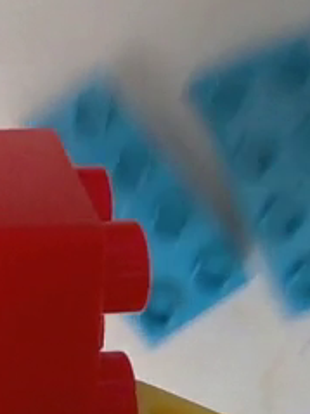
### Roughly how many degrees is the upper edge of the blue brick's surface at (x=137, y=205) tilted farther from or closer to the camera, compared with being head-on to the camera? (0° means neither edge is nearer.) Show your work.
Normal (right, down, forward): (0.02, 0.09, -1.00)
Result: Closer by 5°.

